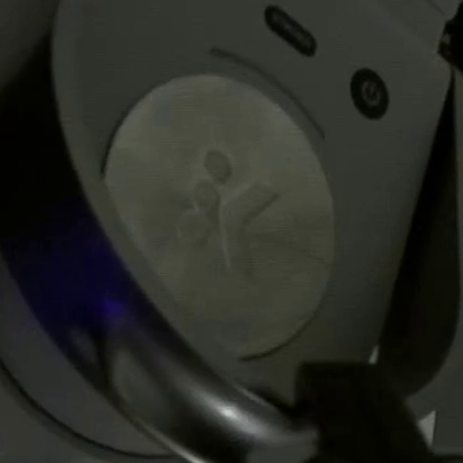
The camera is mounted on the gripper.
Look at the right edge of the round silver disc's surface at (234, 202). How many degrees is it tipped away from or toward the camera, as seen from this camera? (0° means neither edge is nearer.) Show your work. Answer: Normal (right, down, forward): (0.55, -0.20, -0.81)
Result: 34 degrees away from the camera
